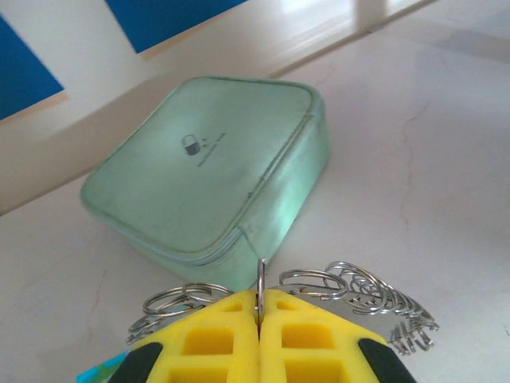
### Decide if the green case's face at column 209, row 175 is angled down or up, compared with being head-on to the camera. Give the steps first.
Normal (right, down, forward): (-0.26, -0.61, -0.75)
Result: Up.

